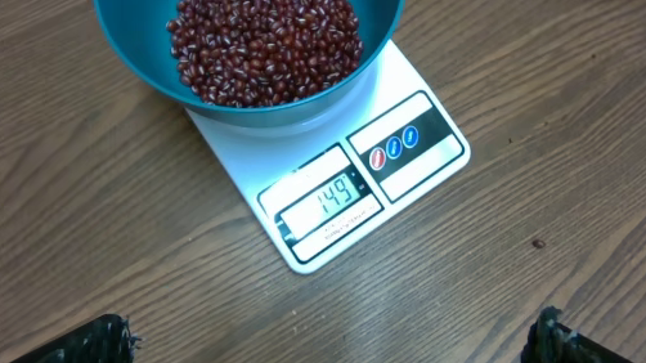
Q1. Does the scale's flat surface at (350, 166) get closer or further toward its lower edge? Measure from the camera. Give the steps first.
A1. Normal (right, down, forward): [0.06, -0.18, -0.98]
Result: closer

